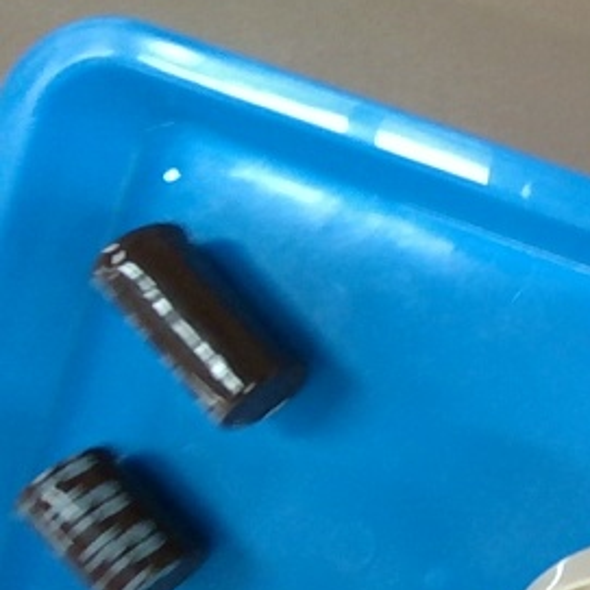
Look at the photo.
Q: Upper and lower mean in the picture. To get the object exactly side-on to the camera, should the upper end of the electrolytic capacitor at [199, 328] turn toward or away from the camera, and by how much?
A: turn it 24 degrees toward the camera
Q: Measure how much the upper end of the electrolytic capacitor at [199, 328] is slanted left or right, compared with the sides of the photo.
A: 40 degrees left
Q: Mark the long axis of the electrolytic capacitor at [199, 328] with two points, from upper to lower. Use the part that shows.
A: [122, 237] and [269, 413]
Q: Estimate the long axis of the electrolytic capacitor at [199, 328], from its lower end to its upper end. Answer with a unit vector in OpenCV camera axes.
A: (-0.56, -0.73, 0.38)
